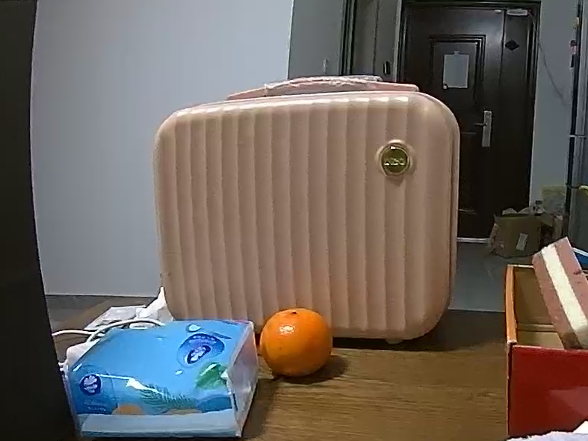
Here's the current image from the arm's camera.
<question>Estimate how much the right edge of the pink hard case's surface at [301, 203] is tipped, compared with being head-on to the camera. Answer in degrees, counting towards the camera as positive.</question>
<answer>20</answer>
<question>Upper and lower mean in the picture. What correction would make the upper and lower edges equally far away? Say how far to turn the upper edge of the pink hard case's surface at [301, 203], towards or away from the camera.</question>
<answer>Turn it 7 degrees away from the camera.</answer>
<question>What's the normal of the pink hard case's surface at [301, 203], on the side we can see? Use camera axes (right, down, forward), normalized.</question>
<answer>(-0.34, 0.15, -0.93)</answer>
